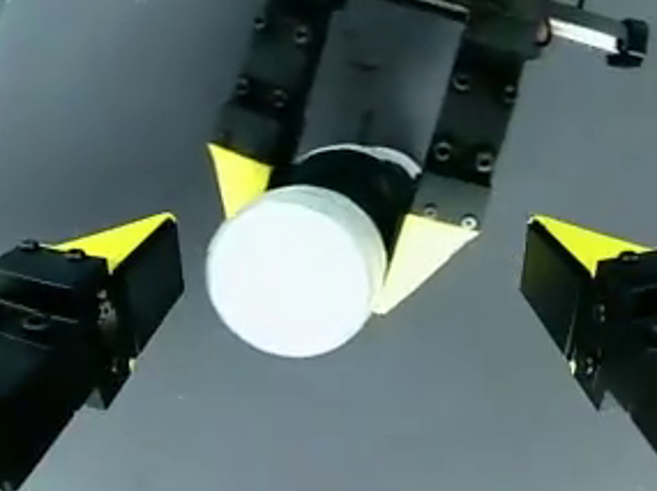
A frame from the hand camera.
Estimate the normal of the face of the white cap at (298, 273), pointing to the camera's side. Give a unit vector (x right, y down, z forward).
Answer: x=-0.11, y=0.21, z=-0.97
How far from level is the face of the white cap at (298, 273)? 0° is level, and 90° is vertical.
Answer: 11°
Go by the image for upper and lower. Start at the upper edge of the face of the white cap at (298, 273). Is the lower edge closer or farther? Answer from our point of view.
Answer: farther
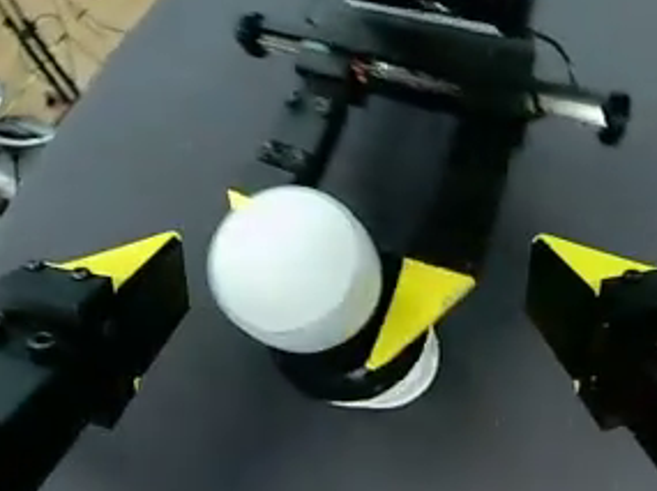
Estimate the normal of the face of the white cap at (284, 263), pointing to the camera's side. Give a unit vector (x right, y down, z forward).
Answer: x=-0.19, y=-0.29, z=-0.94
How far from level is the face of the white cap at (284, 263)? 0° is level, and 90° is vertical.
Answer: 8°
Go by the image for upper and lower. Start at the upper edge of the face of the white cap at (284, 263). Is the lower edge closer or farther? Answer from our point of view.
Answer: closer
